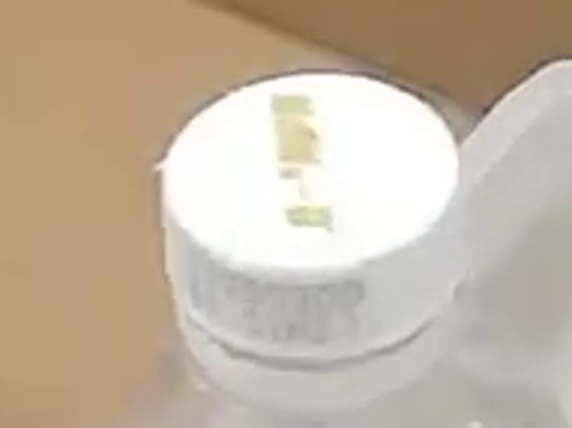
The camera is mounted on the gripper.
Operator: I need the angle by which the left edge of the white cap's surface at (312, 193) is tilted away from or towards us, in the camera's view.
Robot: 3° away
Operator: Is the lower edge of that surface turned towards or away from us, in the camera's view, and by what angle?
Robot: 50° towards
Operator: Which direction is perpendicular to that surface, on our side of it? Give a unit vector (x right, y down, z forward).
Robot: [-0.04, -0.75, -0.66]
